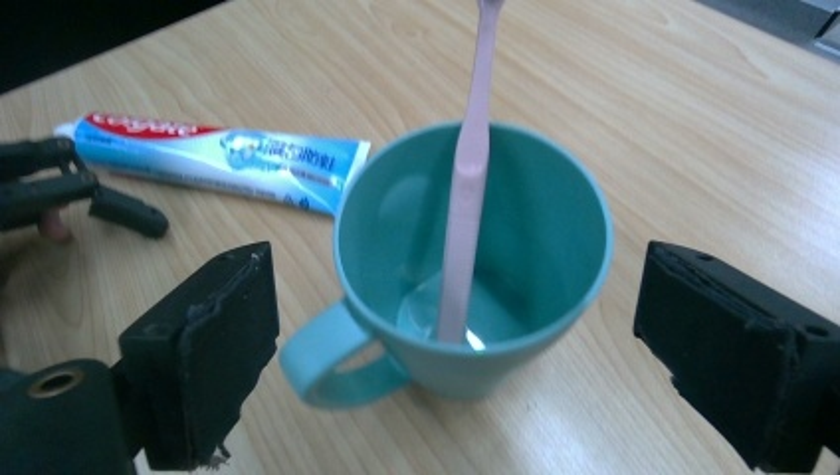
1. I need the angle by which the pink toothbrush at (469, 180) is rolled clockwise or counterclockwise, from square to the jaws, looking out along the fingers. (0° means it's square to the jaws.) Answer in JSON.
{"direction": "clockwise", "degrees": 6}
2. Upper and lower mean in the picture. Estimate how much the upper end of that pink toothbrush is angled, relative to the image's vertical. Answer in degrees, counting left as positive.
-7
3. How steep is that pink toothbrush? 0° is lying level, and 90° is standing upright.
43°
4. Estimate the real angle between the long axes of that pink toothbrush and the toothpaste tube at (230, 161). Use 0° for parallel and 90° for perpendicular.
87°
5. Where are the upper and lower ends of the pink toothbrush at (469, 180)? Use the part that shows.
(491, 0) and (448, 341)
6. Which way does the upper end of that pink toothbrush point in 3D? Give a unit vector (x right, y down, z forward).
x=0.10, y=-0.97, z=-0.21
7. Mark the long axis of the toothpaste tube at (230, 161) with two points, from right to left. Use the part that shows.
(364, 184) and (56, 132)
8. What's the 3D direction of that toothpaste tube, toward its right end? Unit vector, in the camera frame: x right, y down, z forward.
x=0.98, y=0.18, z=-0.07
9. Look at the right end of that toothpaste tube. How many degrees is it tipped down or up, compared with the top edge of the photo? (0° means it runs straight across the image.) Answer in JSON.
{"direction": "down", "degrees": 10}
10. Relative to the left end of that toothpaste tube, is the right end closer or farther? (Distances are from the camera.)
Closer
